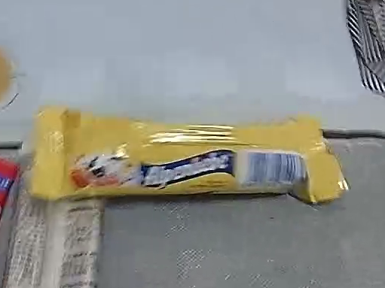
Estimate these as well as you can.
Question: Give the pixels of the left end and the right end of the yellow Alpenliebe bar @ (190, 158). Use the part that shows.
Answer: (30, 158) and (348, 163)

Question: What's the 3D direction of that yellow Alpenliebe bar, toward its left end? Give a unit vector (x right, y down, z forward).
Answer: (-0.99, -0.01, -0.17)

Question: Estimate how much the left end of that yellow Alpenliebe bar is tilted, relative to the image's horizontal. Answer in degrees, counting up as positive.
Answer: 1

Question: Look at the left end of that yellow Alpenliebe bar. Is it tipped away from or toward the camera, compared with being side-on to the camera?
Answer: toward the camera

